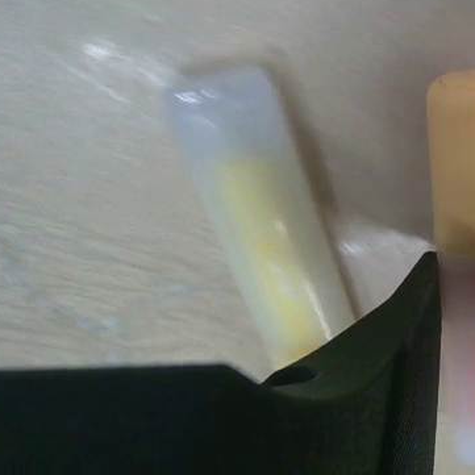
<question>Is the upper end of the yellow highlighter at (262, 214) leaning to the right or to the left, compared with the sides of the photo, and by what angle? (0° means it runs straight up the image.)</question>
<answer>Left by 22 deg.</answer>
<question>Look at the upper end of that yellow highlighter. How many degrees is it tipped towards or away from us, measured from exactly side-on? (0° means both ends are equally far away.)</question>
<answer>Towards by 20 deg.</answer>
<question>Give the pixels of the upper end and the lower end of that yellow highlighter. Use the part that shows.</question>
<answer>(206, 74) and (317, 349)</answer>
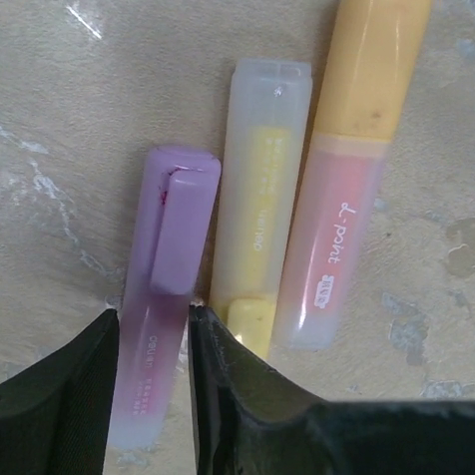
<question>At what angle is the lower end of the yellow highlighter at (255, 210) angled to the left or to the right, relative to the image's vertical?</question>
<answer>Left by 8 deg.</answer>
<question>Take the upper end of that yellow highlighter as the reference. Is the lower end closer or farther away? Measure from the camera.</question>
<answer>Farther away.</answer>
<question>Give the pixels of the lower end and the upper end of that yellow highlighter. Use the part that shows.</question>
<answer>(235, 352) and (275, 60)</answer>
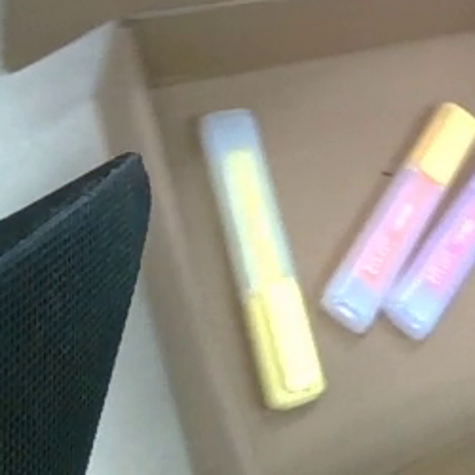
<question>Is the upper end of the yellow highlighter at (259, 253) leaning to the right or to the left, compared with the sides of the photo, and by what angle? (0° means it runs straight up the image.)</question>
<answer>Left by 14 deg.</answer>
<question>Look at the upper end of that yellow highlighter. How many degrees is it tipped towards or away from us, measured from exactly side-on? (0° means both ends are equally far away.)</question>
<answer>Away by 12 deg.</answer>
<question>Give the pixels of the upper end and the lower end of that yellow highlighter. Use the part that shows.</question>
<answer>(223, 110) and (298, 406)</answer>
